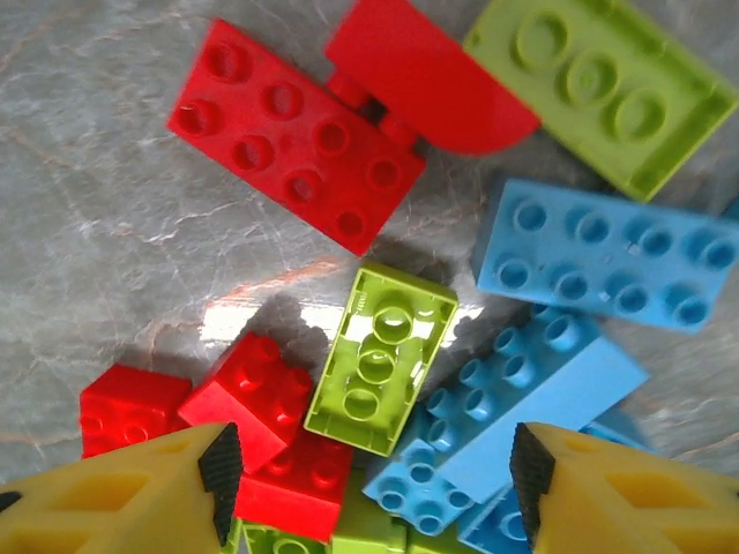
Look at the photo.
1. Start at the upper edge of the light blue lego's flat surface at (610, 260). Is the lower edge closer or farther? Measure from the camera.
farther
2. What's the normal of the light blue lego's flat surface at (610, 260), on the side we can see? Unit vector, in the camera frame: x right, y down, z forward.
(-0.11, 0.34, -0.93)
